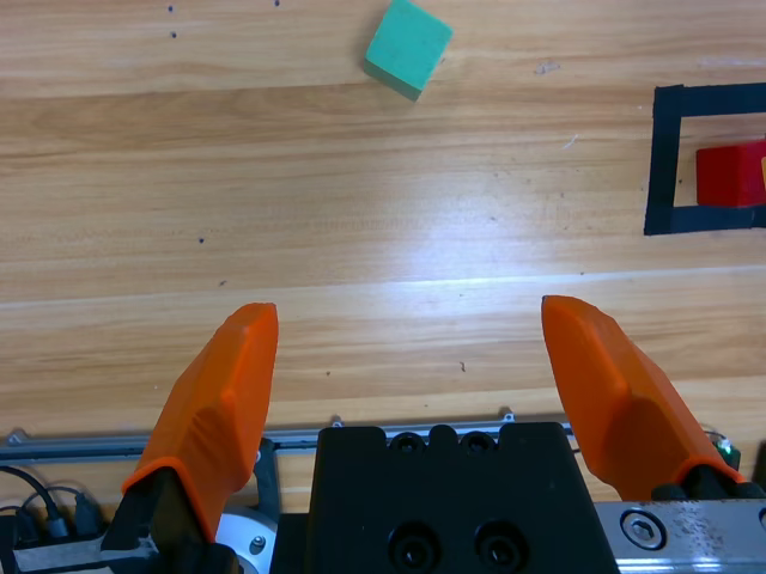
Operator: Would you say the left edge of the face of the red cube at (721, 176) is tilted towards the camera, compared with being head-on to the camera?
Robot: No
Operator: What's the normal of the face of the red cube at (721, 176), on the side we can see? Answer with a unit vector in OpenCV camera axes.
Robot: [-0.99, 0.14, 0.01]
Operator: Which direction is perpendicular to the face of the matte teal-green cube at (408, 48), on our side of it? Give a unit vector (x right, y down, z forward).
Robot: [0.01, 0.22, -0.98]
